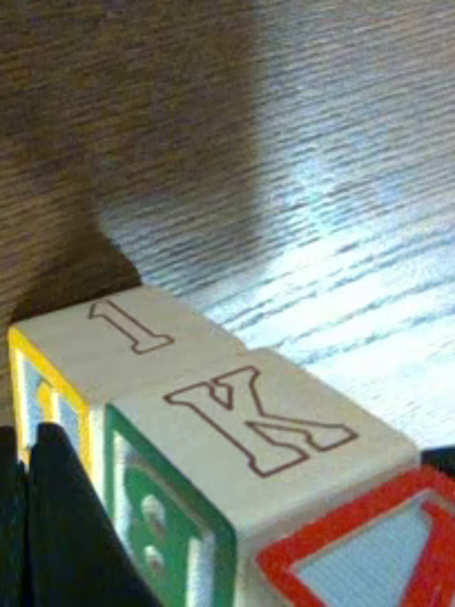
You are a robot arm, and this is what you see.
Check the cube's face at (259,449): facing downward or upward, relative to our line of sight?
Up
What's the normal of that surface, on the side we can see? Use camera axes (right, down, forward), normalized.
x=0.05, y=-0.89, z=-0.45
